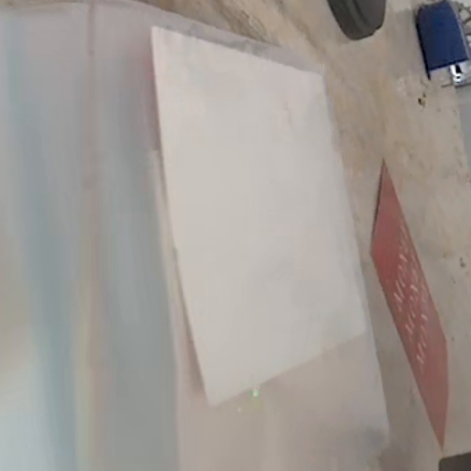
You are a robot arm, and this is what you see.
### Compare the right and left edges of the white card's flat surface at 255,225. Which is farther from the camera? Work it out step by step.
Normal (right, down, forward): (0.91, -0.14, -0.40)
Result: Right.

